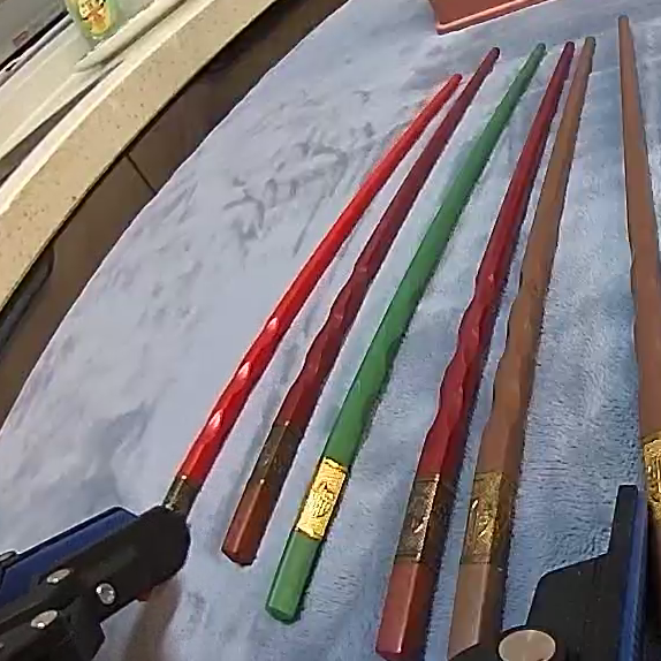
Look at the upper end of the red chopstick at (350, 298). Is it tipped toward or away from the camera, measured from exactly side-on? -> Away from the camera.
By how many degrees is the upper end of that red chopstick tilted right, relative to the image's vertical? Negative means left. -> 27
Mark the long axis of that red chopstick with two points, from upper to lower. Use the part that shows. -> (497, 49) and (234, 561)
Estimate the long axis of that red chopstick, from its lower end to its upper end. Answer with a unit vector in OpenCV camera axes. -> (0.39, -0.75, 0.54)
